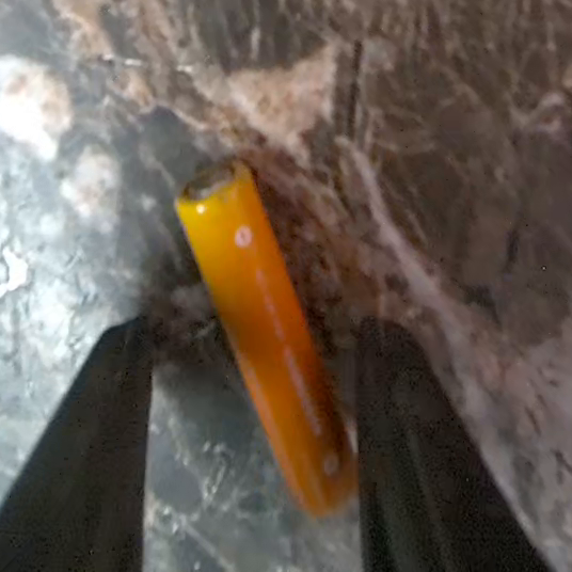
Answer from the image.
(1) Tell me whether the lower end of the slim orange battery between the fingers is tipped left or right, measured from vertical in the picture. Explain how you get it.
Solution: Ends: lower [334, 507]; upper [206, 170]
Result: Right.
